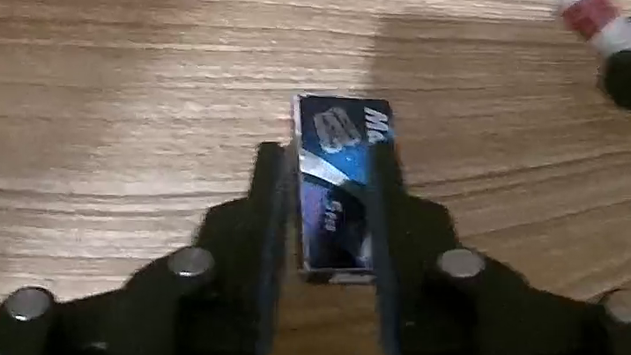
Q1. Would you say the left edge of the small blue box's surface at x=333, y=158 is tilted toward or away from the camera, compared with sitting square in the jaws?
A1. toward

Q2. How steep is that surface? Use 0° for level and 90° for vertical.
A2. 8°

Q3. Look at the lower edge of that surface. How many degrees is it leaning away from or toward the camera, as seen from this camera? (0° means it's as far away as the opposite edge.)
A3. 30° toward

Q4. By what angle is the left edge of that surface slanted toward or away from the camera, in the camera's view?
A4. 14° toward

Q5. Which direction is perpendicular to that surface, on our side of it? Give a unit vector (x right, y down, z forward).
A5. x=0.19, y=-0.46, z=-0.87

